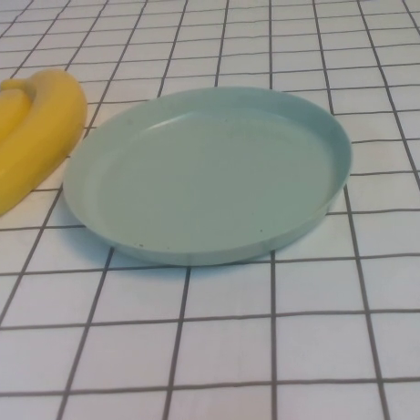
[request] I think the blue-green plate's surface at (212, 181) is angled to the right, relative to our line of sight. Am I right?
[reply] no
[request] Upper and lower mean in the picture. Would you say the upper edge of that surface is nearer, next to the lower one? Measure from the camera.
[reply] no
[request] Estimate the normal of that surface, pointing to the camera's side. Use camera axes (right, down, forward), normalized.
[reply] x=-0.12, y=-0.77, z=-0.63
